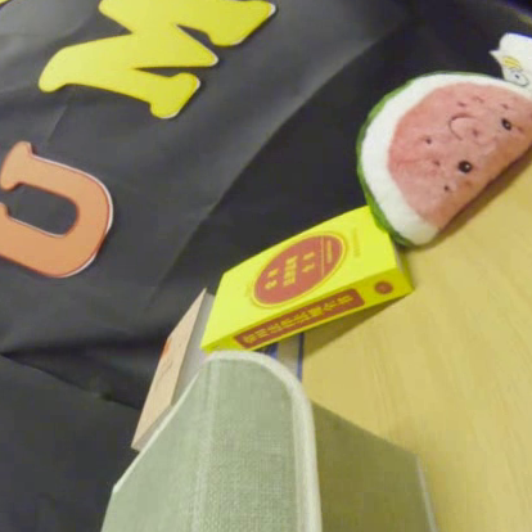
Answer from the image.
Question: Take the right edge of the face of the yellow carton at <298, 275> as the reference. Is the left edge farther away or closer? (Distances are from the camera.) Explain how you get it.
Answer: Normal (right, down, forward): [-0.61, -0.65, -0.45]
Result: Farther away

